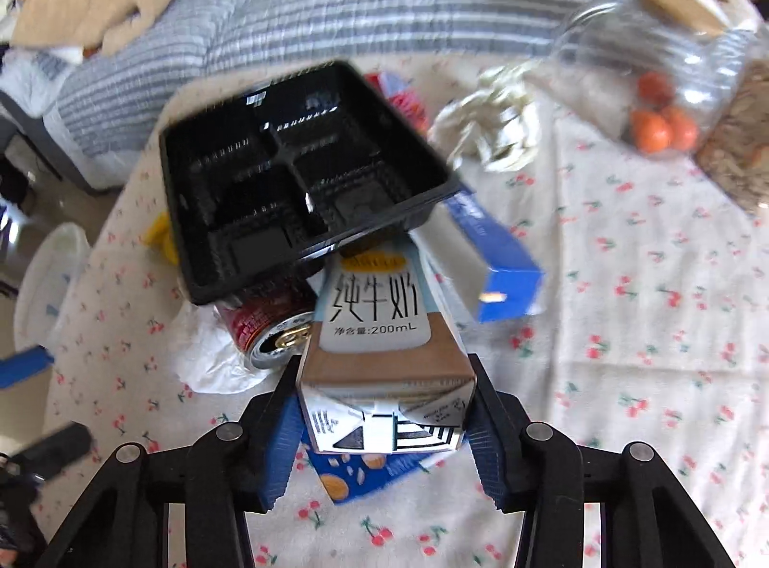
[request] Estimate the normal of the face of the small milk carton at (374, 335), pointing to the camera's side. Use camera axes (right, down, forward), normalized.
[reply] x=-0.04, y=-0.84, z=-0.55
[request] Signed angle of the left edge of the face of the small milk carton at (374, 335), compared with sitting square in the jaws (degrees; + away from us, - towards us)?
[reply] 3
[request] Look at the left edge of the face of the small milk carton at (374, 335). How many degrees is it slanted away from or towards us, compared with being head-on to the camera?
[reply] Away from us by 5 deg.
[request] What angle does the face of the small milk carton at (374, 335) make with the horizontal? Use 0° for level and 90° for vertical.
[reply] 35 deg.
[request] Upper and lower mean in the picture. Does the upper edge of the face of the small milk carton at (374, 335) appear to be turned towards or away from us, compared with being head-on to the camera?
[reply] Away from us.
